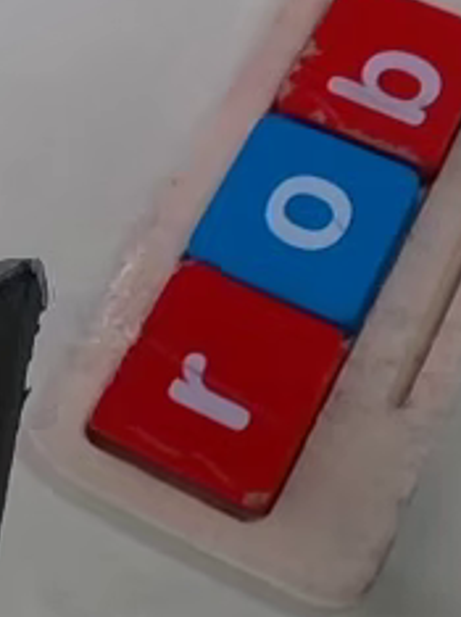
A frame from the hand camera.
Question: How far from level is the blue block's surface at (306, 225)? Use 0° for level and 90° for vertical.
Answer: 1°

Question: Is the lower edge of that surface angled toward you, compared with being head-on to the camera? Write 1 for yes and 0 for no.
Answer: 1

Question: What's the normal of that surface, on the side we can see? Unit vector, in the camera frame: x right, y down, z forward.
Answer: x=-0.08, y=-0.37, z=-0.93

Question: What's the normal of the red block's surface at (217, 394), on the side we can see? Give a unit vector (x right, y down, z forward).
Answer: x=-0.10, y=-0.35, z=-0.93

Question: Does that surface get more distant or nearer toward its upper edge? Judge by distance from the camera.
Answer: More distant

